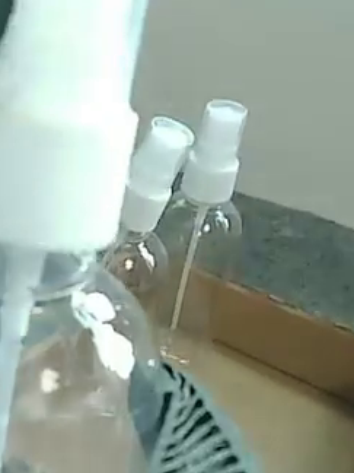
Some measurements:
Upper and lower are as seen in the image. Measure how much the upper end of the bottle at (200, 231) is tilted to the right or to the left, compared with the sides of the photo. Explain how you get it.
Ends: upper (221, 100); lower (179, 360)
Result: 9° to the right
